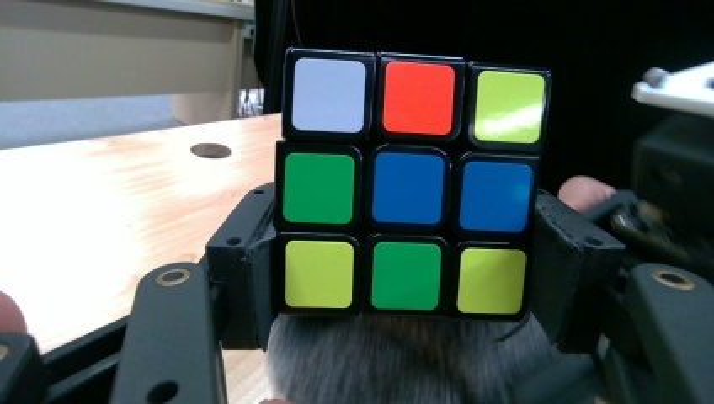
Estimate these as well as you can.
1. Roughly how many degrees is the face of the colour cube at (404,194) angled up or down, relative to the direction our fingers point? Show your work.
Normal (right, down, forward): (0.01, 0.09, -1.00)
Fingers: (0.00, -0.30, 0.95)
Result: Up by 13°
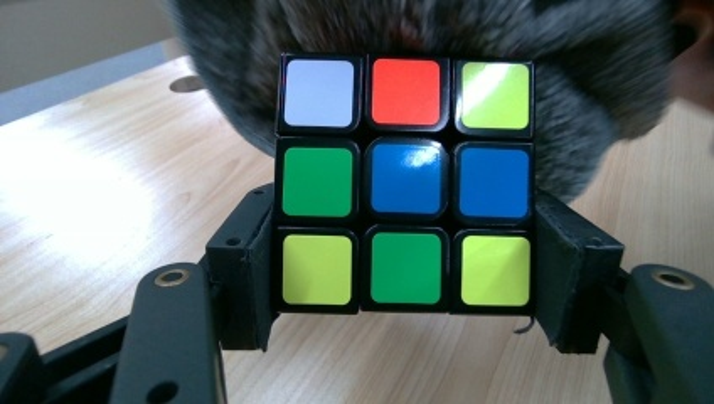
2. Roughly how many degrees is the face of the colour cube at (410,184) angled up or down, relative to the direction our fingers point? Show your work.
Normal (right, down, forward): (-0.02, -0.02, -1.00)
Fingers: (0.00, -0.30, 0.95)
Result: Up by 19°
